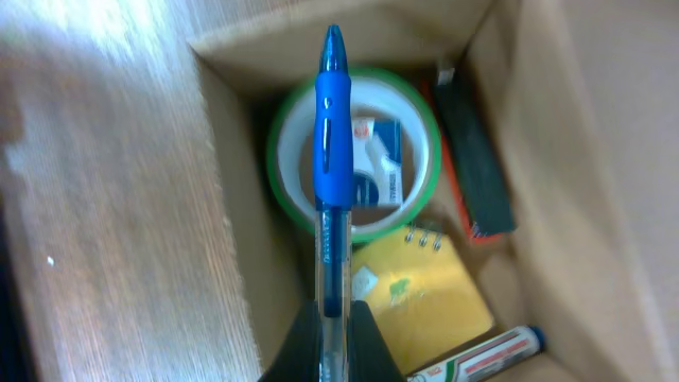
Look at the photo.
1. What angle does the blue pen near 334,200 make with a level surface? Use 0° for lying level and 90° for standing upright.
8°.
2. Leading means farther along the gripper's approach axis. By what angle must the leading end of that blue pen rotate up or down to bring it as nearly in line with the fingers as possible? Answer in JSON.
{"turn": "down", "degrees": 54}
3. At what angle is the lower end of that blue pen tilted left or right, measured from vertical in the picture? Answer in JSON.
{"direction": "none", "degrees": 0}
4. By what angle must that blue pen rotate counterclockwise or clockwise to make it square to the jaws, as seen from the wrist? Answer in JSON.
{"turn": "none", "degrees": 0}
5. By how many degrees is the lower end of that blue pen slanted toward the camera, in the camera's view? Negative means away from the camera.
13
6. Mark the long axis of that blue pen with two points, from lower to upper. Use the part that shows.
334,380 and 334,25
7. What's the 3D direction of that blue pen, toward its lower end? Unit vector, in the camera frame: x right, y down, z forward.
[0.00, 0.98, -0.20]
